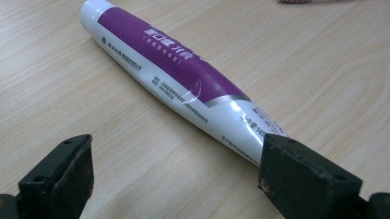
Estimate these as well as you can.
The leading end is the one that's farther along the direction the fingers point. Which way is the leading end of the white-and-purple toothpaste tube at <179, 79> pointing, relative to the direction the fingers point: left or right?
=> left
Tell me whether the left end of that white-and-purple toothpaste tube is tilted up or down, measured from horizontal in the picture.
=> up
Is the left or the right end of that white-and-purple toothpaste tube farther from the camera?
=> left
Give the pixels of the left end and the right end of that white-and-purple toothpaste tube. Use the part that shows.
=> <82, 5> and <271, 150>
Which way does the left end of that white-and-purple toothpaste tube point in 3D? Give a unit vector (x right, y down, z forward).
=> [-0.74, -0.60, 0.30]
